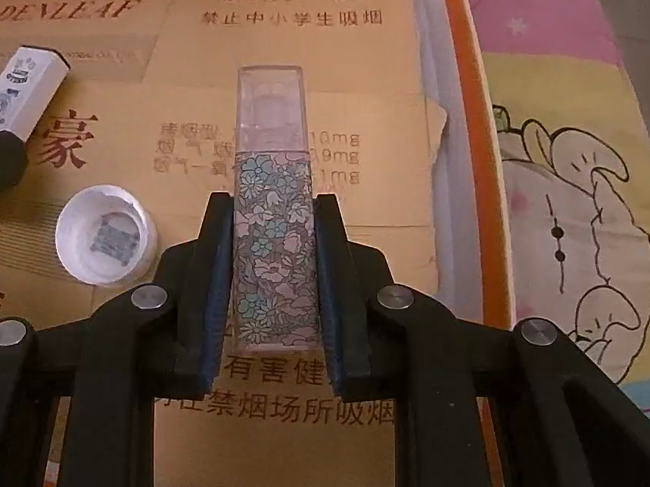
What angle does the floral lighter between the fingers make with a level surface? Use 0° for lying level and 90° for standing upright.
1 degree
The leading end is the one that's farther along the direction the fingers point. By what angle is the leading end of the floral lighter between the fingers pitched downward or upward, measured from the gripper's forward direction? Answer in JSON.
{"direction": "up", "degrees": 40}
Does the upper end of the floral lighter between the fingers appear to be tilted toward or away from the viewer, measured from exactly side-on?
Away
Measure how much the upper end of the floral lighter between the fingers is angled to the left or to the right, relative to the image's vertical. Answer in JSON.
{"direction": "left", "degrees": 3}
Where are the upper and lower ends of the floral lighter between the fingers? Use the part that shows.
column 267, row 66 and column 281, row 351
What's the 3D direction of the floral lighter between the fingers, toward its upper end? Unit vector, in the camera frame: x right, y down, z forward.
[-0.09, -0.96, 0.26]
